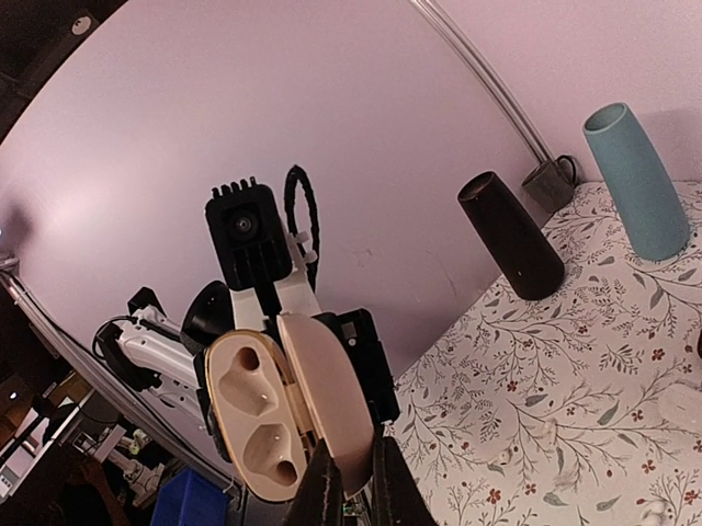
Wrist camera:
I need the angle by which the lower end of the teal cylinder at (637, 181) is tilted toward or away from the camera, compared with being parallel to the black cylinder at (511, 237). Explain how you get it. Ends: lower (665, 258); upper (601, 108)
Axis, upper to lower (right, down, forward): x=0.65, y=0.72, z=0.24
Other ends: lower (550, 294); upper (469, 181)
Other axis, upper to lower: x=0.68, y=0.71, z=0.21
Result: 0°
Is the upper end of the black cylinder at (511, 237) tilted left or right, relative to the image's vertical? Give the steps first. Ends: upper (469, 181); lower (550, 294)
Result: Left
